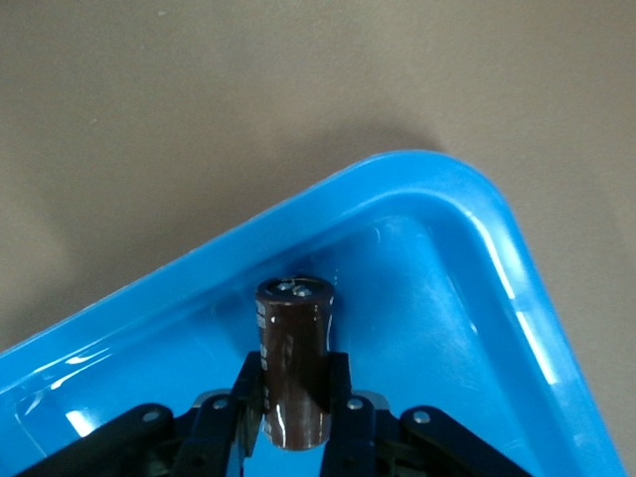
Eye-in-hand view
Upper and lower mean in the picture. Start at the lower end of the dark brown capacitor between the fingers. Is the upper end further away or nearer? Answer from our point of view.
Nearer

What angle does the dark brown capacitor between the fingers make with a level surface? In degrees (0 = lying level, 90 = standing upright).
0°

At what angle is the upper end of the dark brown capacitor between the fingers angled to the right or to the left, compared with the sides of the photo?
Left by 3°

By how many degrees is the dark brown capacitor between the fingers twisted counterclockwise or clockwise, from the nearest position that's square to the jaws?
CCW by 1°

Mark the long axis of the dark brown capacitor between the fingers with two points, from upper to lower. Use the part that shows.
(292, 276) and (301, 450)

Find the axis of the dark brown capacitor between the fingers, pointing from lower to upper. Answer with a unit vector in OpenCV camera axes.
x=-0.03, y=-0.98, z=-0.19

